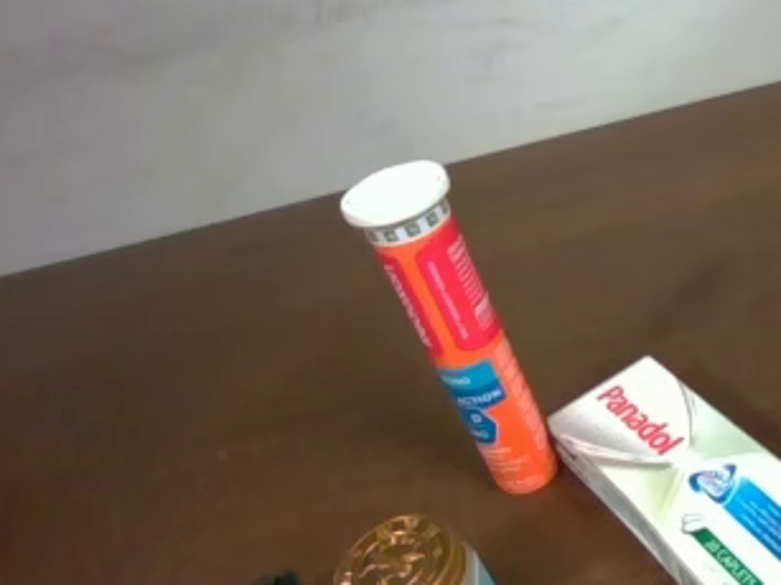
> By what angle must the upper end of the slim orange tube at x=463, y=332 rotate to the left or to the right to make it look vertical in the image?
Turn it to the right by 26 deg.
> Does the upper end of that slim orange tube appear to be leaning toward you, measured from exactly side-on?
Yes.
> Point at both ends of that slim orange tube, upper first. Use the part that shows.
x=382, y=169 and x=540, y=486
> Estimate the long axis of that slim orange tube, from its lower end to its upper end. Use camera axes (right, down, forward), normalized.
(-0.39, -0.76, -0.52)
